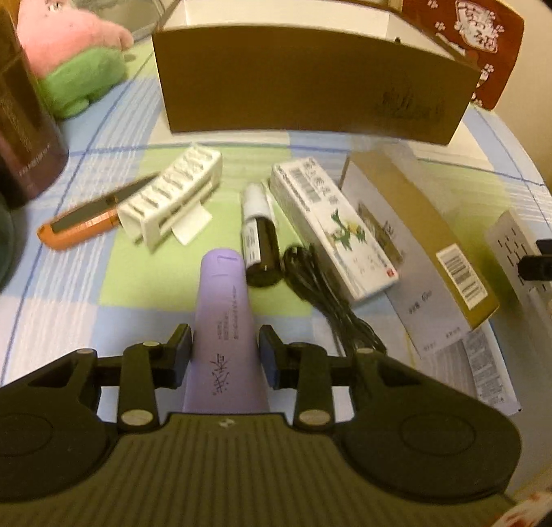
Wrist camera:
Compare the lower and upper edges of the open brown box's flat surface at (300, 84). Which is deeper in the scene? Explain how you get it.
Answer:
Normal (right, down, forward): (0.09, 0.89, -0.45)
Result: lower
